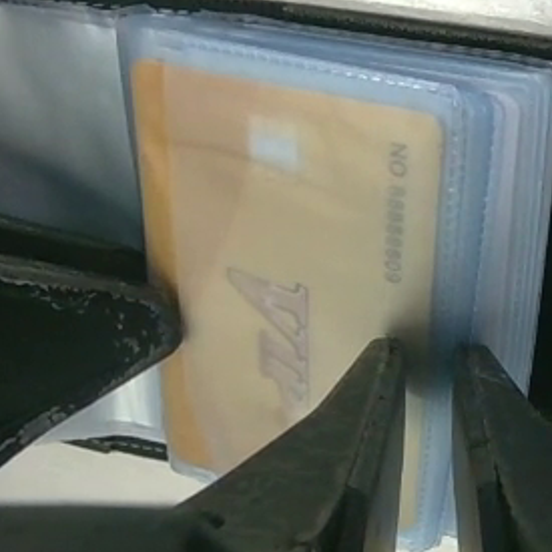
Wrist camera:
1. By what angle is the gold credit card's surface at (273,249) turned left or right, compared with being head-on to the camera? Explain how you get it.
Normal (right, down, forward): (-0.45, 0.43, -0.78)
Result: 30 degrees left
